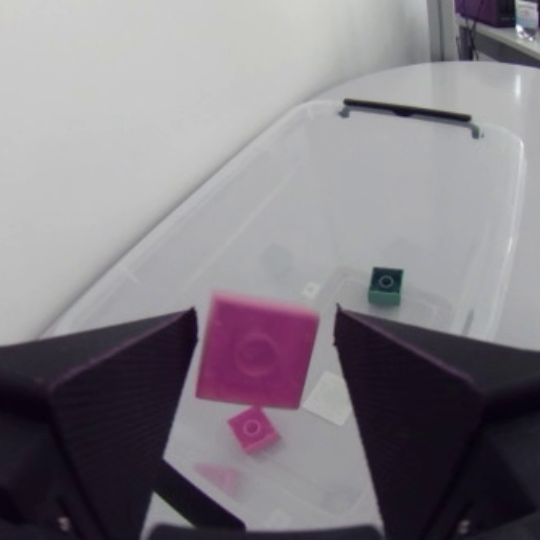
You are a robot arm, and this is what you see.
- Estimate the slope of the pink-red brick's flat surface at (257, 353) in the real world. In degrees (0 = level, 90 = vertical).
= 49°.
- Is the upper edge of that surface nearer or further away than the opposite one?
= Nearer.
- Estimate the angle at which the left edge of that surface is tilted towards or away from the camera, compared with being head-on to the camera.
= 2° towards the camera.
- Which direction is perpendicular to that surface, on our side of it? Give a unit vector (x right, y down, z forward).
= x=0.06, y=0.09, z=-0.99
